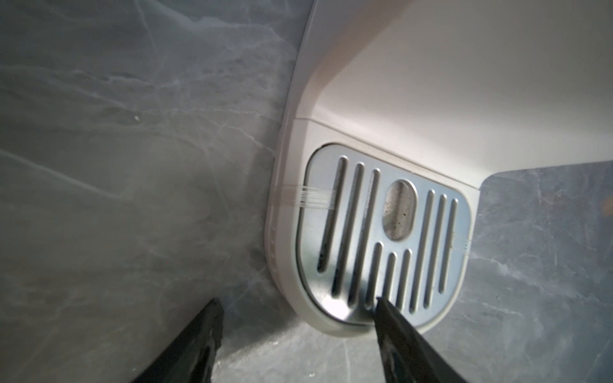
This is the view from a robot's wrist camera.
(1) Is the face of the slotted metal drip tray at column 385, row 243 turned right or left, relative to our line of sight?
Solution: right
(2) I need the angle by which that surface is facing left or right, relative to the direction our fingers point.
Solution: 22 degrees right
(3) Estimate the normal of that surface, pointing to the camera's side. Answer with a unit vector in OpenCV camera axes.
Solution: [0.36, -0.01, -0.93]
